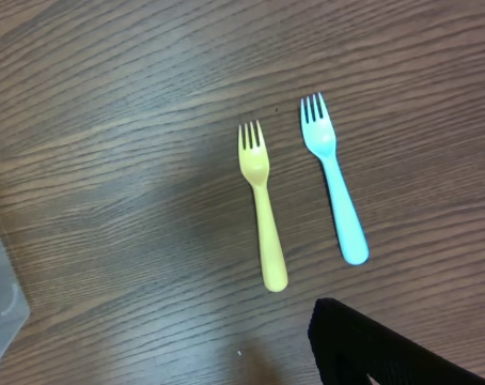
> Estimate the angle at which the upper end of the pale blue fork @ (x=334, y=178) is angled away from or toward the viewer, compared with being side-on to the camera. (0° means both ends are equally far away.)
toward the viewer by 14 deg
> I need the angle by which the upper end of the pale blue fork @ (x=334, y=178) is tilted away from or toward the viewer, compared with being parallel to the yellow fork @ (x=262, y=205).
toward the viewer by 3 deg
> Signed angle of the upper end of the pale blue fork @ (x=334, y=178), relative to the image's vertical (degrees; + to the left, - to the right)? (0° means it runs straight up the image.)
17
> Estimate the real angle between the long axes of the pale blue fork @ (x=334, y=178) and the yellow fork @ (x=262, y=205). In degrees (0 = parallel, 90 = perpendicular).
7 deg
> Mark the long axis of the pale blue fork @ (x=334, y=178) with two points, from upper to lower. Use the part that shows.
(x=308, y=96) and (x=360, y=264)
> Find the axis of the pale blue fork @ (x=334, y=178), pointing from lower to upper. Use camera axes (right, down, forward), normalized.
[-0.31, -0.93, -0.19]
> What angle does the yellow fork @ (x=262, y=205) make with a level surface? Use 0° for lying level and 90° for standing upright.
1 deg
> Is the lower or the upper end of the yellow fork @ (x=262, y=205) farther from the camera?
the lower end
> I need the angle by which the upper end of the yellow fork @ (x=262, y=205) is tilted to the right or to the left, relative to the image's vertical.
to the left by 11 deg
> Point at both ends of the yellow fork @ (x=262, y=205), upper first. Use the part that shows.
(x=246, y=123) and (x=279, y=291)
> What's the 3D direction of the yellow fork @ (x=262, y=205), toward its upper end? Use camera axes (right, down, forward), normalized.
[-0.19, -0.97, -0.17]
